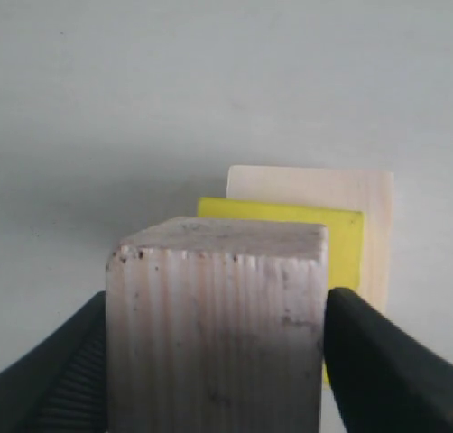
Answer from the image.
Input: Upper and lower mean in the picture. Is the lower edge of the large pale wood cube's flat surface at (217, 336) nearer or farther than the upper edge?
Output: Farther.
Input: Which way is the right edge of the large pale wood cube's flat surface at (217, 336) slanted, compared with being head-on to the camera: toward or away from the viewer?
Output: Toward.
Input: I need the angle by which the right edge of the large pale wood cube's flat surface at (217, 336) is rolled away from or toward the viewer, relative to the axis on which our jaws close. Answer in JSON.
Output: {"direction": "toward", "degrees": 13}
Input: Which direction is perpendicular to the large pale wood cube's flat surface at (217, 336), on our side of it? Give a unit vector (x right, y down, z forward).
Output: (-0.19, 0.18, -0.97)
